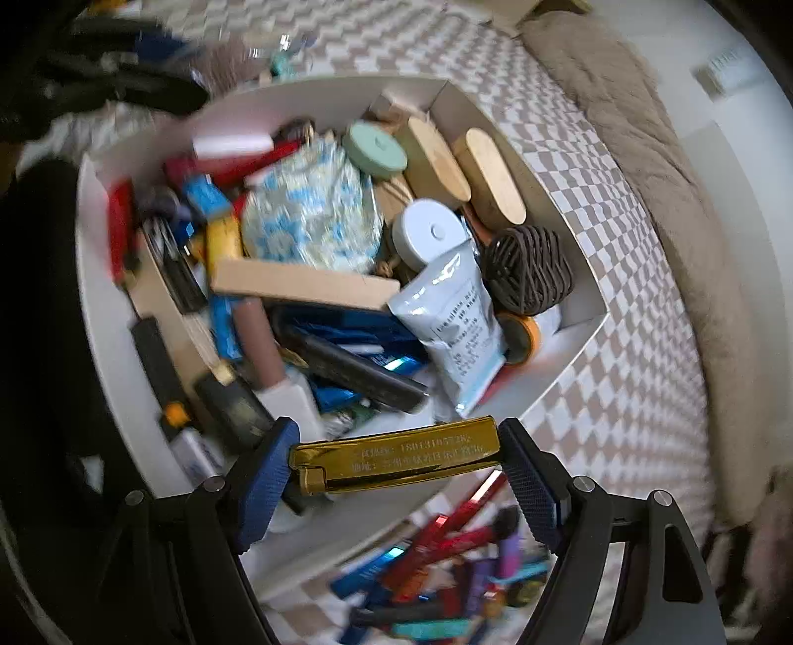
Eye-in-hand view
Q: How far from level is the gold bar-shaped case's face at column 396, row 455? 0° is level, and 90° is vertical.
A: 33 deg
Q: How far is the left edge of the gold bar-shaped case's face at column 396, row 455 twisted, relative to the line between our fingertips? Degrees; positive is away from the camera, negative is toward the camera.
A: 0
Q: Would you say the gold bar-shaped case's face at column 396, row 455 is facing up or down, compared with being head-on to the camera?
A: Up
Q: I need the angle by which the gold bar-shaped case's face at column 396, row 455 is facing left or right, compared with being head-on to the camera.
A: 0 deg
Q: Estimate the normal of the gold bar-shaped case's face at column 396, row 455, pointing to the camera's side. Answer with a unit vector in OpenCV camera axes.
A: x=0.00, y=-0.66, z=-0.75
